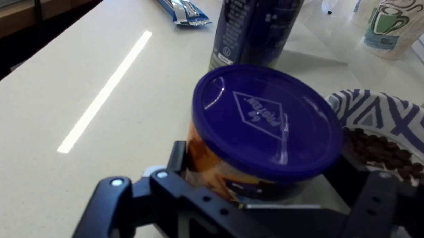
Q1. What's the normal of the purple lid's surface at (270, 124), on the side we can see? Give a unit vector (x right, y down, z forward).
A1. [0.17, -0.68, -0.71]

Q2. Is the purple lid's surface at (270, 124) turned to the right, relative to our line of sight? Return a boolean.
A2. true

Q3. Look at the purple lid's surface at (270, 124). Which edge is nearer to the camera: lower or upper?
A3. lower

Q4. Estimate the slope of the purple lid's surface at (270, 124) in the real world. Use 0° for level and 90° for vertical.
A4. 2 deg

